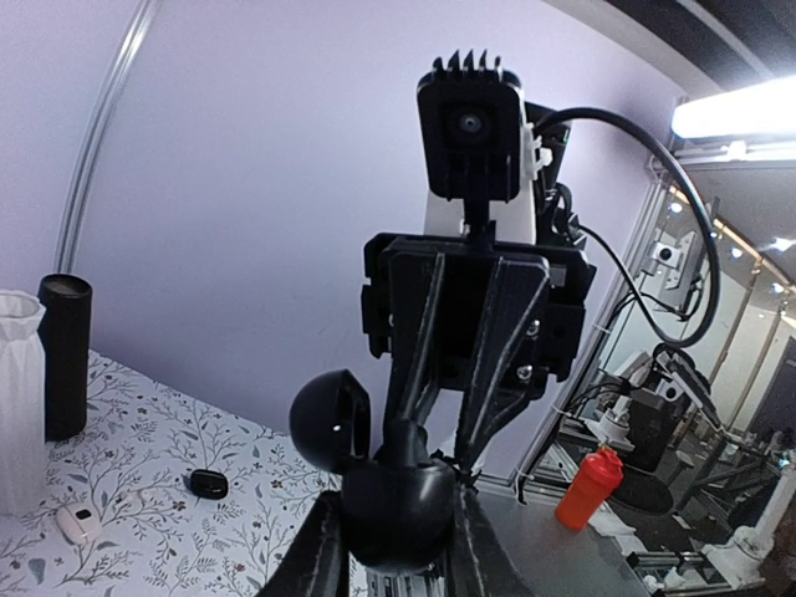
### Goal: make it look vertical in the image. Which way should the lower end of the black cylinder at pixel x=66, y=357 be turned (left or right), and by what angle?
Turn it 1 degree right.

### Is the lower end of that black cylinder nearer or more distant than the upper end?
More distant.

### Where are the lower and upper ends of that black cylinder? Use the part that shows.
x=67, y=439 and x=71, y=275

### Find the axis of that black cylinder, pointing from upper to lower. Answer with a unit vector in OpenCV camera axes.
x=-0.31, y=0.93, z=0.19

